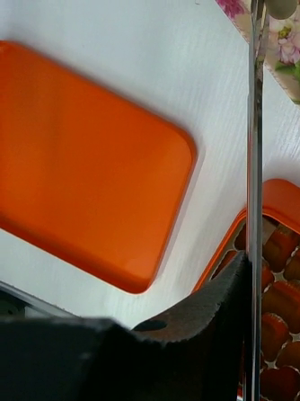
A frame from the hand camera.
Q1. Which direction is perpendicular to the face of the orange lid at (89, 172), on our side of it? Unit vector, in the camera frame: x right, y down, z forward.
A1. (-0.49, 0.41, -0.77)

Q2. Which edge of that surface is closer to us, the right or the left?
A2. right

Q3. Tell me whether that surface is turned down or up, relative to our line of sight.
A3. down

